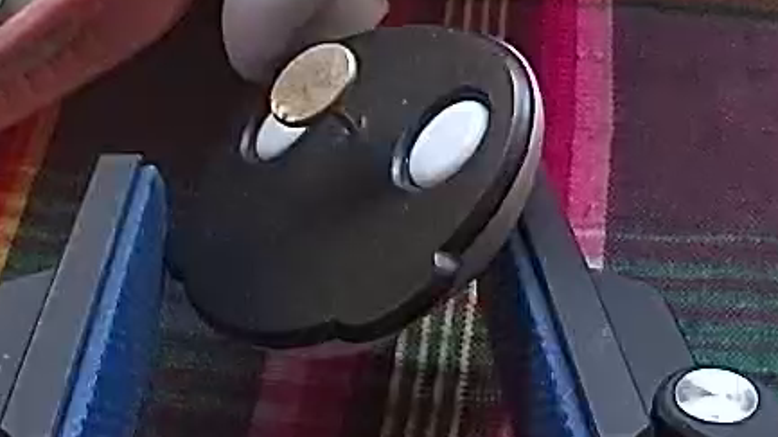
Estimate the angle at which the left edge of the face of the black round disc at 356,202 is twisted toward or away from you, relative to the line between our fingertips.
24° away.

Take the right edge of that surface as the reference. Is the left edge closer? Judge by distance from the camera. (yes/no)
No.

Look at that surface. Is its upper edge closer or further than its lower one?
Further.

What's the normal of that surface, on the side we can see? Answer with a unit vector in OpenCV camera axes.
x=-0.36, y=-0.51, z=-0.78

